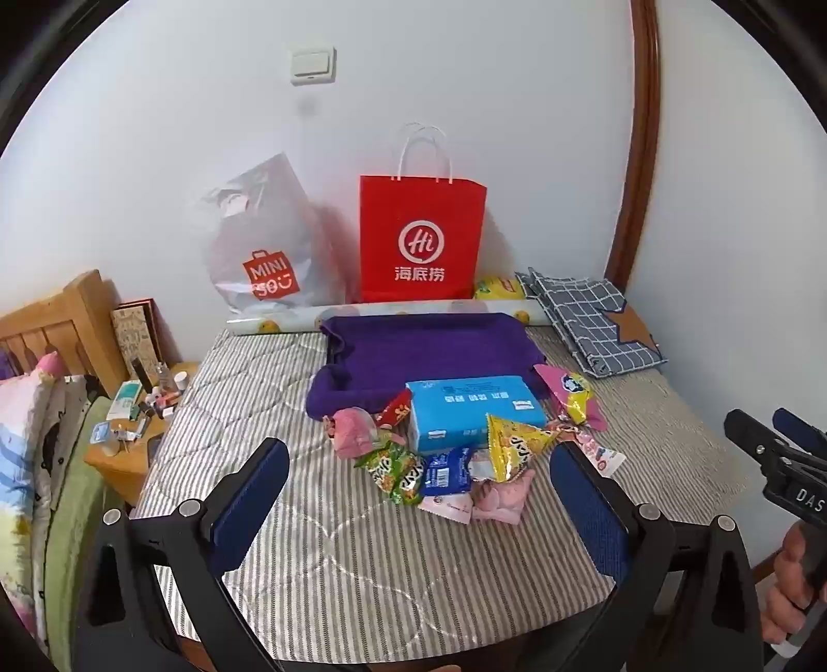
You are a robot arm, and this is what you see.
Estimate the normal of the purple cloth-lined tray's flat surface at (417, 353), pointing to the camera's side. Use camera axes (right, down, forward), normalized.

x=0.06, y=-0.84, z=-0.54

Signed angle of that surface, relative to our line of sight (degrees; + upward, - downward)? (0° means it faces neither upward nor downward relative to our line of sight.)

54

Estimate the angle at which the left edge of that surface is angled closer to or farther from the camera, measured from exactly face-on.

6° closer to the camera

